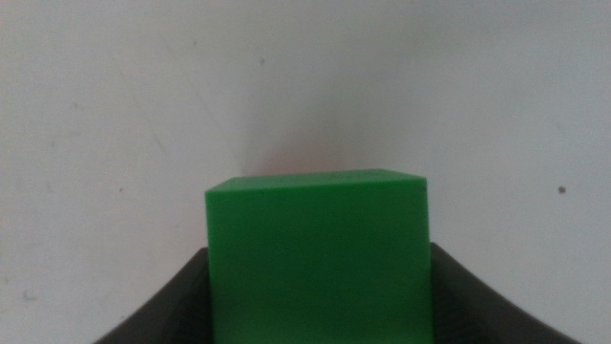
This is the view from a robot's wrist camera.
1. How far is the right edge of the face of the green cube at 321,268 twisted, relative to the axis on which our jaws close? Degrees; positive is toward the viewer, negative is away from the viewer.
-3
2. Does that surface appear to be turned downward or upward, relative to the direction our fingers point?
upward
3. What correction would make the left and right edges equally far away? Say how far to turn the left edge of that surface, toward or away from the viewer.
turn it 5° away from the viewer
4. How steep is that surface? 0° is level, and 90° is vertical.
5°
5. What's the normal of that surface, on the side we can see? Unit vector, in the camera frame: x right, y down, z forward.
[0.05, -0.05, -1.00]
